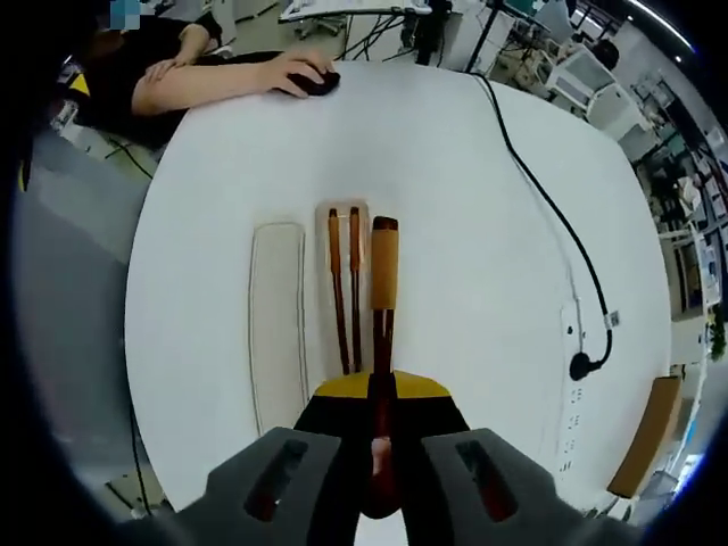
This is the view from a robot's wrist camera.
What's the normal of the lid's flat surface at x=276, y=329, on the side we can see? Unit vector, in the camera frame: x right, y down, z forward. [0.02, -0.23, -0.97]
